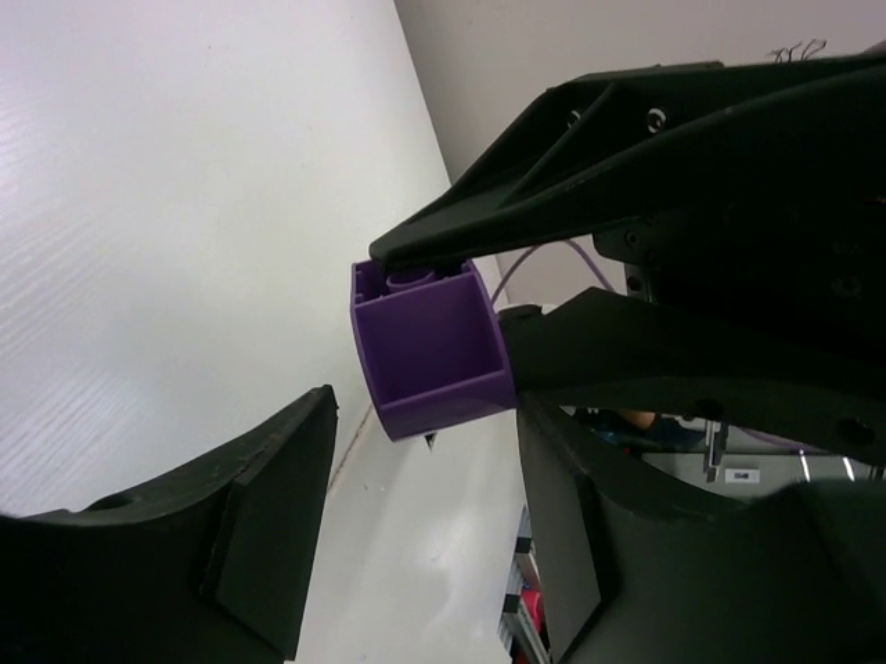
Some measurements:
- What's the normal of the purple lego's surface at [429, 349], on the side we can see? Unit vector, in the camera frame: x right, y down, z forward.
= [0.00, 0.08, -1.00]
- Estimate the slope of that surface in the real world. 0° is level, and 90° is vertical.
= 66°
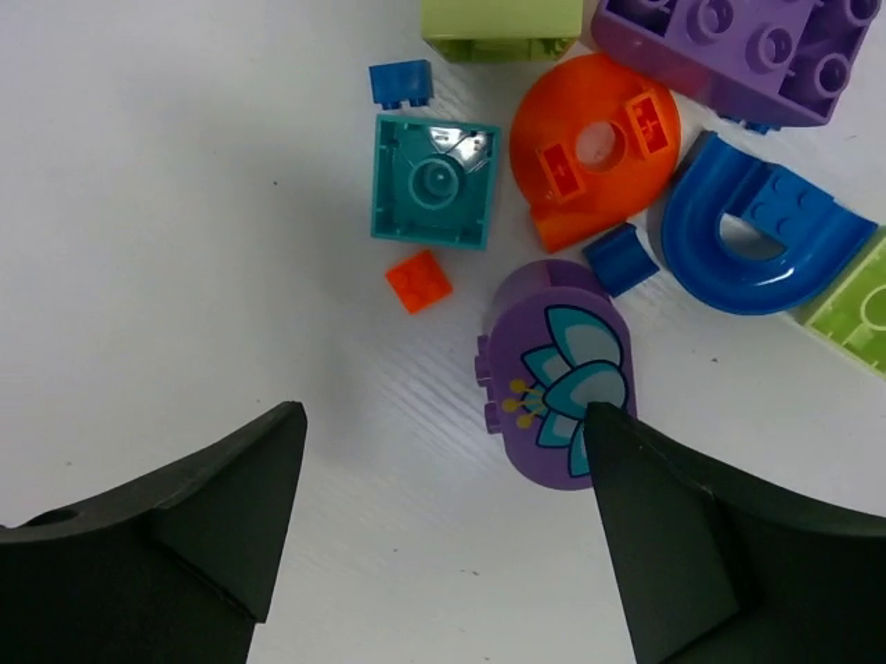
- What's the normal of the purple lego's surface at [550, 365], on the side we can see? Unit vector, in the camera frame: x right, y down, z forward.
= [-0.15, 0.31, -0.94]
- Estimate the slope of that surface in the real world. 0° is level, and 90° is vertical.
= 4°
